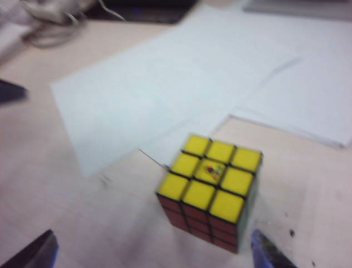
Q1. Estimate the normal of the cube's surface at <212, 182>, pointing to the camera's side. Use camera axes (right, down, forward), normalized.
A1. (-0.18, -0.65, -0.73)

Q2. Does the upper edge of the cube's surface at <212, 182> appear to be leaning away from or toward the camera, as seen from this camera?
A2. Away

